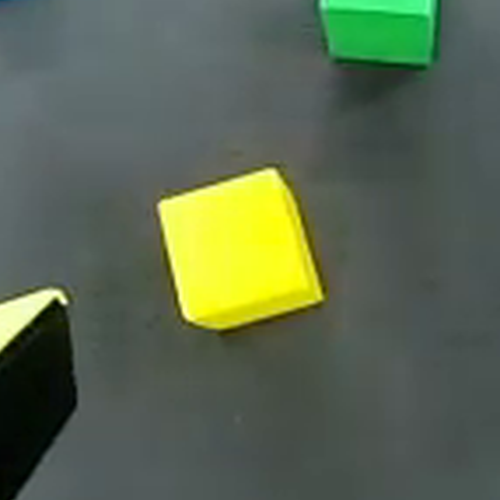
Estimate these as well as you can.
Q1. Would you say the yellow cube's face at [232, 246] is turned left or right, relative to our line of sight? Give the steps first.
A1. Normal (right, down, forward): x=-0.21, y=-0.21, z=-0.95
Result: left

